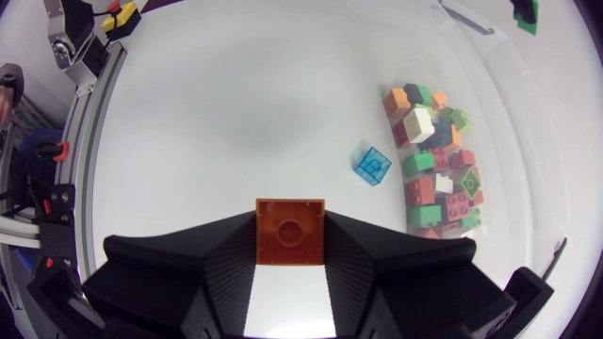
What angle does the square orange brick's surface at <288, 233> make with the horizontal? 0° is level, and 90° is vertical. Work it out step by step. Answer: Normal (right, down, forward): [0.04, -0.14, -0.99]
Up: [0.11, -0.26, -0.96]
Result: 8°
